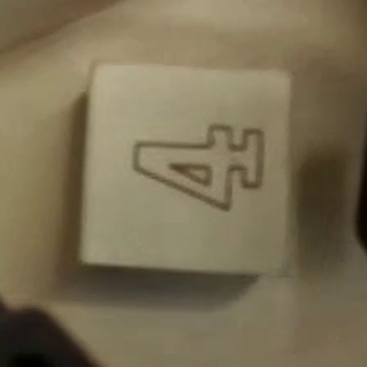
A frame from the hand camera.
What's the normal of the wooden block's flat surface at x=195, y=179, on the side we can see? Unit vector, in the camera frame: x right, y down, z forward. [0.13, -0.13, -0.98]
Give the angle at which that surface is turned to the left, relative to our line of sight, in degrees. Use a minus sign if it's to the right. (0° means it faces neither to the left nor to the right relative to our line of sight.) -8
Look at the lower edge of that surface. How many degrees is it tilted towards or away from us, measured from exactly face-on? 8 degrees towards us
